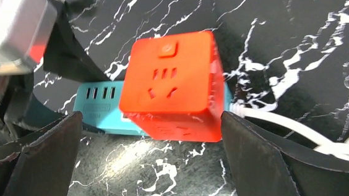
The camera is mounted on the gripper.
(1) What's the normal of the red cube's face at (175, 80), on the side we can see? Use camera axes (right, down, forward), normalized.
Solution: x=-0.33, y=-0.28, z=-0.90
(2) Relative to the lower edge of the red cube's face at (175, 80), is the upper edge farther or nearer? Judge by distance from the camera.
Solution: Farther.
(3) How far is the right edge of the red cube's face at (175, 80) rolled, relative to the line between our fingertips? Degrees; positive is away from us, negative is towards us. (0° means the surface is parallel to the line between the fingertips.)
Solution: -23
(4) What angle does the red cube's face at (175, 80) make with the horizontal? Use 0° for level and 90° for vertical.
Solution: 7°.
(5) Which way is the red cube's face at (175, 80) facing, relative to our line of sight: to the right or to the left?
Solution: Left.
